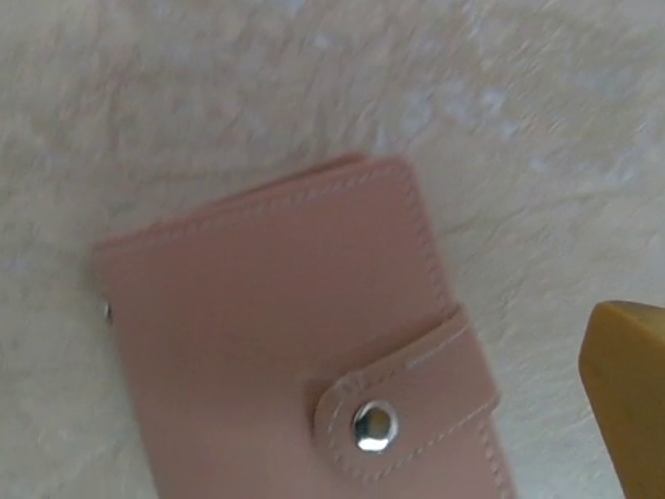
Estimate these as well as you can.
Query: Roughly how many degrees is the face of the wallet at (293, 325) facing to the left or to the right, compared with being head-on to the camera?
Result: 3° right.
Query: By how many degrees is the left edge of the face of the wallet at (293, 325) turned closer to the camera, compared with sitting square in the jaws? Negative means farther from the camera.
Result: 0
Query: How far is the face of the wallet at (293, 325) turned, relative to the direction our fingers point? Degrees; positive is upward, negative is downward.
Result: 34
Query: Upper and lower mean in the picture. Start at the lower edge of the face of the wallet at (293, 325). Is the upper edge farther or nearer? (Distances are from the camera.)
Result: Nearer.
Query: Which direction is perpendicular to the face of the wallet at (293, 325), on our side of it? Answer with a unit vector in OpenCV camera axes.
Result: x=0.11, y=0.09, z=-0.99
